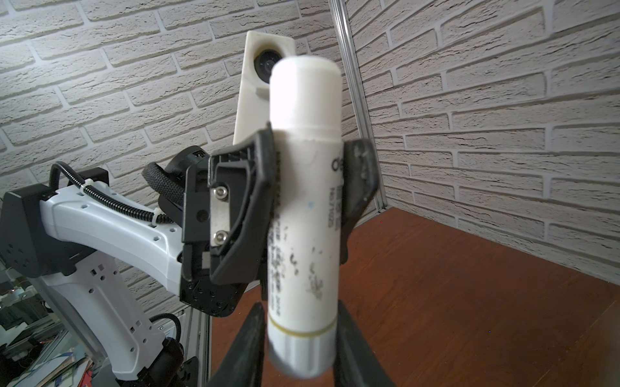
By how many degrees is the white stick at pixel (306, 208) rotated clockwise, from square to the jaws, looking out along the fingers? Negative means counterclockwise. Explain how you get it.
Ends: upper (312, 55); lower (300, 378)
Axis, lower to upper (right, down, forward): (0.04, -0.99, -0.16)
Fingers: (-0.06, -0.47, 0.88)
Result: 2
